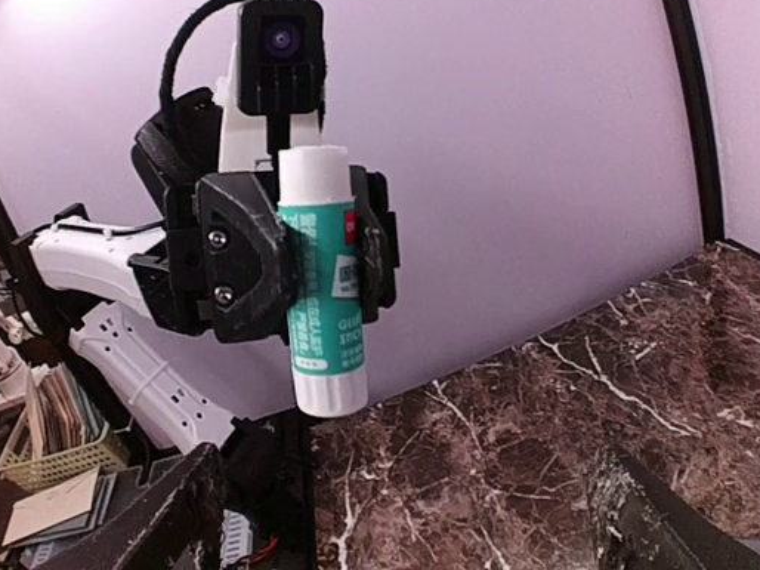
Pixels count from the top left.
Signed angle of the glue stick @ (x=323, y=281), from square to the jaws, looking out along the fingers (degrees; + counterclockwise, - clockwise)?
4
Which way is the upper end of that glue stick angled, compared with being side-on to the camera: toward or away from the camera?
toward
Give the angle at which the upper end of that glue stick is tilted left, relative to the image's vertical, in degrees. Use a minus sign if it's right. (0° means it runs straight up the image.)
5
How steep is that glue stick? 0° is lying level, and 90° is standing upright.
67°
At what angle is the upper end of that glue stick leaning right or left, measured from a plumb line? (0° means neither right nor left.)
right by 20°
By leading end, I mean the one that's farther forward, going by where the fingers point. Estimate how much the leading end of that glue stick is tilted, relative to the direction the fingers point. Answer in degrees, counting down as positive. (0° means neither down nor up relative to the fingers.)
-68
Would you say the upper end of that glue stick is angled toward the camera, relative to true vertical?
no
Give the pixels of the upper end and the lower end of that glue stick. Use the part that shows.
(x=313, y=146) and (x=337, y=416)
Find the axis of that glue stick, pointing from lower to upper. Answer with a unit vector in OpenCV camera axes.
[-0.07, -0.98, -0.19]
